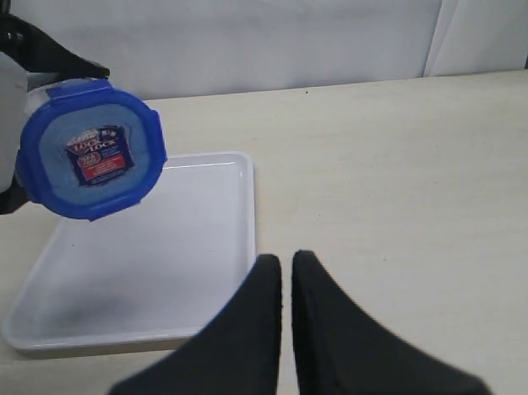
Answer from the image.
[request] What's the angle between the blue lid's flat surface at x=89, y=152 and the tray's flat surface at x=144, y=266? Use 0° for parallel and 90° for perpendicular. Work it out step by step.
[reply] Normal (right, down, forward): [0.56, 0.45, -0.69]
Other normal: [-0.05, -0.80, -0.60]
Result: 89°.
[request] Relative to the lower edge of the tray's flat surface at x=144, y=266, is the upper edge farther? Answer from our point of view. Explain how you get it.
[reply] Normal (right, down, forward): [-0.05, -0.80, -0.60]
Result: Yes.
